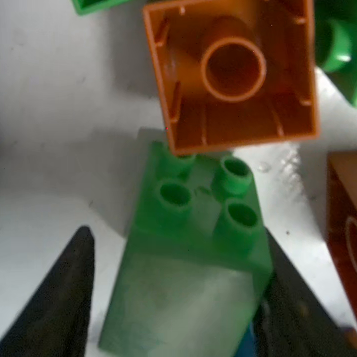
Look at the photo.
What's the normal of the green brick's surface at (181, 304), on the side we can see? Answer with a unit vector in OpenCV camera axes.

x=-0.07, y=0.61, z=-0.79

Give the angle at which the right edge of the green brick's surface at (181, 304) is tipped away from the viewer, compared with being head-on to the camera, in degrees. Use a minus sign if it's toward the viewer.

-7

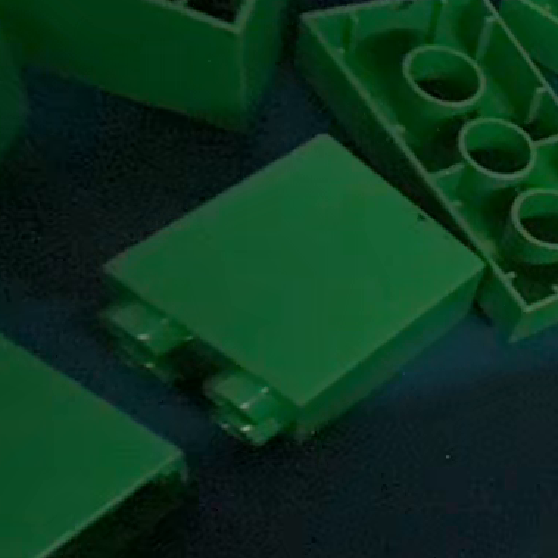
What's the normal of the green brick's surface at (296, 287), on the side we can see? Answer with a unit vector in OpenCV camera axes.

x=0.02, y=-0.31, z=-0.95

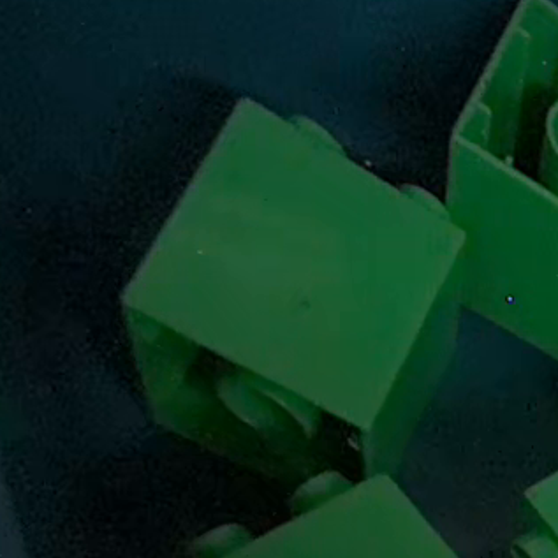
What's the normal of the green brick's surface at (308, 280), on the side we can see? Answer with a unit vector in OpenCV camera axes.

x=0.06, y=-0.52, z=-0.85

